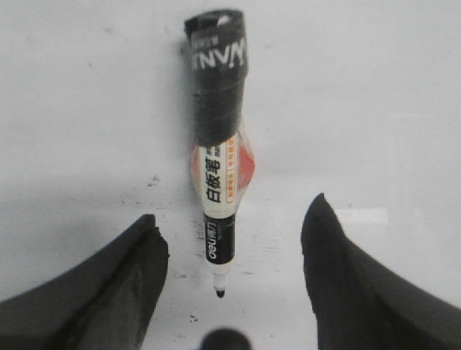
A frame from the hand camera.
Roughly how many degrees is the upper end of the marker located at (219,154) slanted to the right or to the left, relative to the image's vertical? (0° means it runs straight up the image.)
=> 0 deg
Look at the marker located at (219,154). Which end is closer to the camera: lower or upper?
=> Upper
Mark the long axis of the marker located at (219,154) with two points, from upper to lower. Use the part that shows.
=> (219,9) and (219,297)
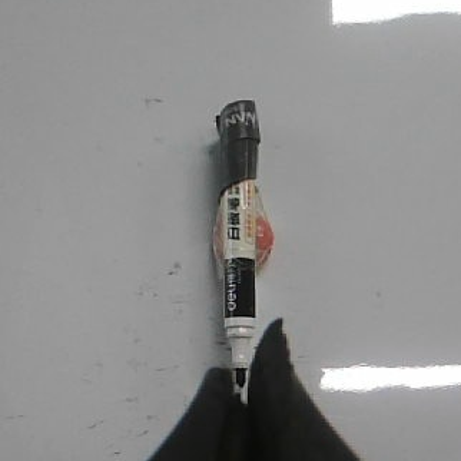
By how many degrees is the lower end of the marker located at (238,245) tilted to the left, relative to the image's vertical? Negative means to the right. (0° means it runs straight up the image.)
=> 0
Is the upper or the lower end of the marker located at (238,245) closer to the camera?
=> Lower
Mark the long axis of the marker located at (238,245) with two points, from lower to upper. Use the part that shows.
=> (239,388) and (237,100)
